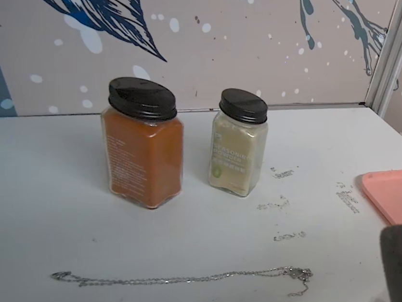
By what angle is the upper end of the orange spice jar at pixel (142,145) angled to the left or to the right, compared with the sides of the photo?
Left by 4°.
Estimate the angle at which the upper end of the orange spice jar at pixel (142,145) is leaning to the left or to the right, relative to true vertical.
0°.
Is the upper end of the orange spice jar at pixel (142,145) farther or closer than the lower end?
Closer.
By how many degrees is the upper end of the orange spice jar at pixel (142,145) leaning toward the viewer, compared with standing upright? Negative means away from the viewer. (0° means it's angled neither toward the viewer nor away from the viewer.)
-3
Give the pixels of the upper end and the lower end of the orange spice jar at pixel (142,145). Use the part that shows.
(137,78) and (146,208)
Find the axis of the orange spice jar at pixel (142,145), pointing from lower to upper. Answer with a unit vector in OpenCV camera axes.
x=0.09, y=-0.85, z=-0.51
